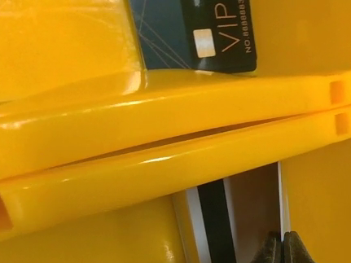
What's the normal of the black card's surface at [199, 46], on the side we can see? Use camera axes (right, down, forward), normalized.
(0.23, 0.02, -0.97)
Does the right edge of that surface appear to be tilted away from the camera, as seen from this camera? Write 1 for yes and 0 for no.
1
